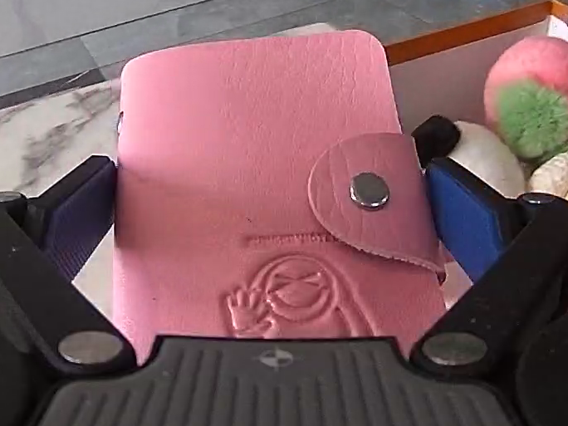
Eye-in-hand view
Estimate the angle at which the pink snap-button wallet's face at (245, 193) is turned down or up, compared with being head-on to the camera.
Up by 23 degrees.
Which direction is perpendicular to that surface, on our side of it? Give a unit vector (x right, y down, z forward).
[-0.03, -0.37, -0.93]
